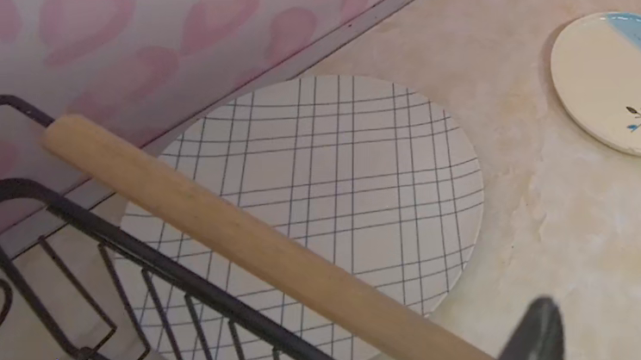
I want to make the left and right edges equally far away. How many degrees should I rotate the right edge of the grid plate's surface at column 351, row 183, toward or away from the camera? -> turn it 3 deg away from the camera
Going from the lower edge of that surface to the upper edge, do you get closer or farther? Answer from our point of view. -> farther
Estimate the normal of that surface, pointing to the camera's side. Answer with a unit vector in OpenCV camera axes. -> [-0.07, -0.55, -0.83]
